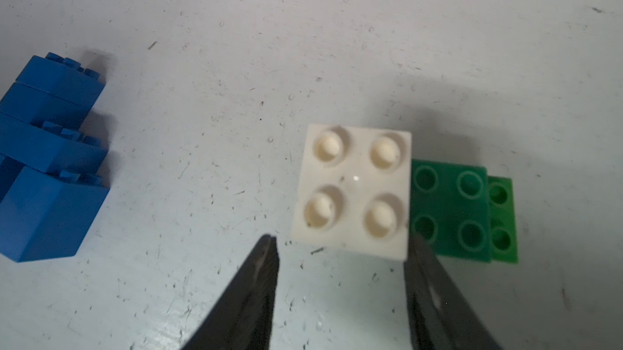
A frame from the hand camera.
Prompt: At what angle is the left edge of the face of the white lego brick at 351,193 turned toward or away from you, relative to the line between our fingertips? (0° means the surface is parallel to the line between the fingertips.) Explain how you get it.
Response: Normal (right, down, forward): [-0.21, -0.11, -0.97]
Line between the fingertips: [1.00, 0.02, -0.09]
Result: 7° away from me

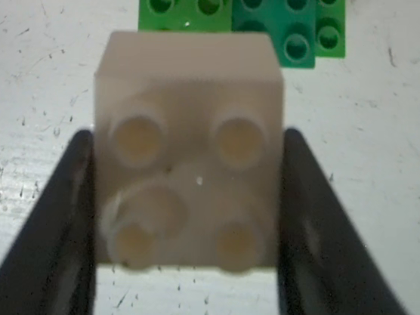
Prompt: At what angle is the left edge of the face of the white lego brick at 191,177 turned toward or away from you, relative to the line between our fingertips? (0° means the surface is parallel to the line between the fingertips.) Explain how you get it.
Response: Normal (right, down, forward): [0.07, 0.40, -0.91]
Line between the fingertips: [1.00, 0.00, 0.04]
Result: 2° toward me

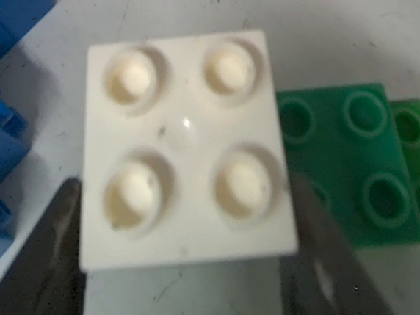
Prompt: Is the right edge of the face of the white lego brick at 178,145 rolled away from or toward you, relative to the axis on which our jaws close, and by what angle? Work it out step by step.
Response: Normal (right, down, forward): [-0.01, -0.12, -0.99]
Line between the fingertips: [1.00, 0.00, 0.05]
Result: 3° toward me

